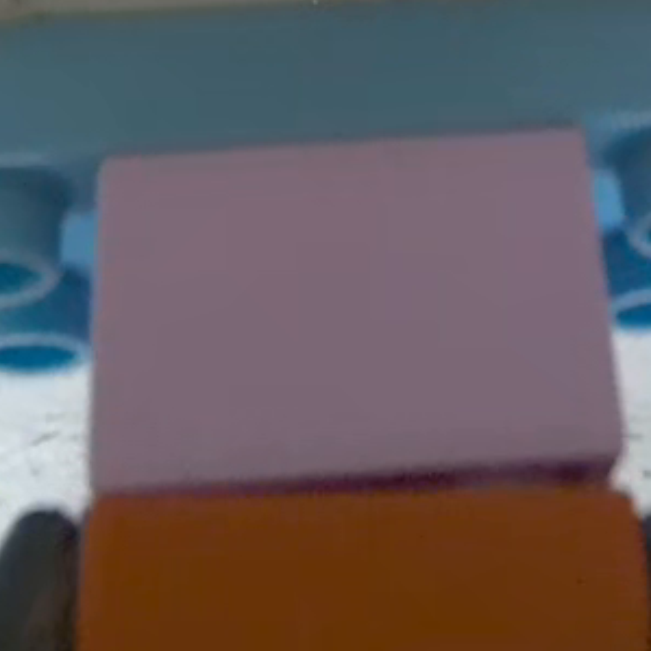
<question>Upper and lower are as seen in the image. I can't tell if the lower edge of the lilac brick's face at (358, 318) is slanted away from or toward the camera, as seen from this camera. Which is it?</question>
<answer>Toward</answer>
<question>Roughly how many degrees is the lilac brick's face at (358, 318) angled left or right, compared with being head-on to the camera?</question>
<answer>0 deg</answer>
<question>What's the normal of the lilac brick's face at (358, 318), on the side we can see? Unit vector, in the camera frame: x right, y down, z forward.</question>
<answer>x=-0.02, y=-0.39, z=-0.92</answer>
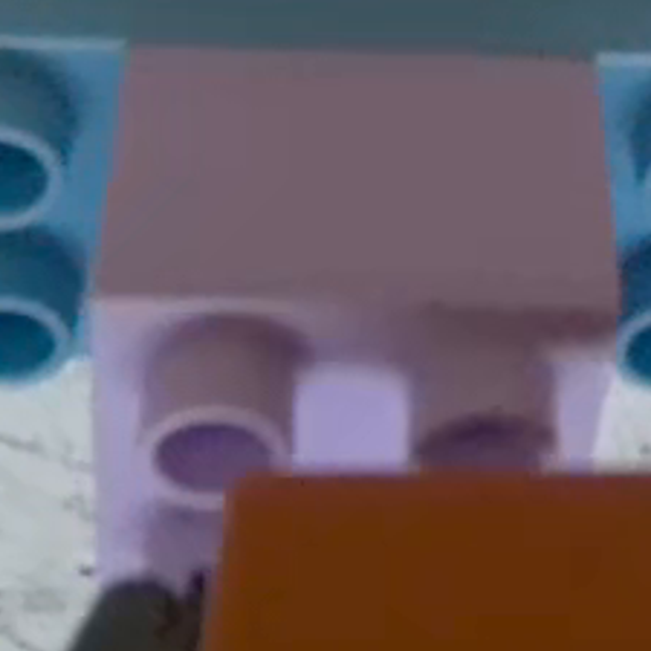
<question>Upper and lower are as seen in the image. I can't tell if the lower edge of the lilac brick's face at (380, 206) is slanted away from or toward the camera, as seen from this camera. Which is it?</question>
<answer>Toward</answer>
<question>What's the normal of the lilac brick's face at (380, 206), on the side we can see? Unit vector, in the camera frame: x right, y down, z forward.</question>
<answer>x=0.01, y=-0.55, z=-0.84</answer>
